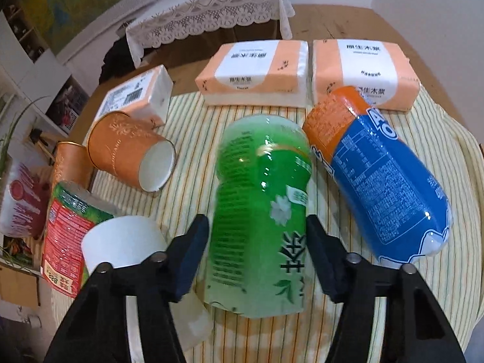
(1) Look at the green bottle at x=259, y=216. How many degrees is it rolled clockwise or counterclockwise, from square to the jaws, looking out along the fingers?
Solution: CW by 5 degrees
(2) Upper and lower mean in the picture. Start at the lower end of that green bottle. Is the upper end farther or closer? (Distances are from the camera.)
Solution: farther
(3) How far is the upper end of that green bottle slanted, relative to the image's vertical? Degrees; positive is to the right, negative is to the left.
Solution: 4
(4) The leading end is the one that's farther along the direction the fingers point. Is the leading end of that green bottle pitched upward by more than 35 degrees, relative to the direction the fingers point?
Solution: yes
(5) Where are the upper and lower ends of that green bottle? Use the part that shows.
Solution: x=264, y=114 and x=252, y=317
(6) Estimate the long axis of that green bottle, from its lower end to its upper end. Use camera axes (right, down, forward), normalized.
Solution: (0.09, -0.95, 0.31)
